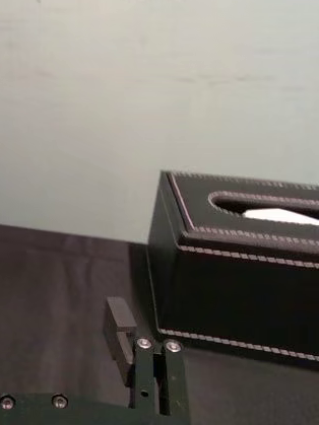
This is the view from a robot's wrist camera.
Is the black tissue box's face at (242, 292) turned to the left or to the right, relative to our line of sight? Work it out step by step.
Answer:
Normal (right, down, forward): [0.09, 0.47, -0.88]
Result: right
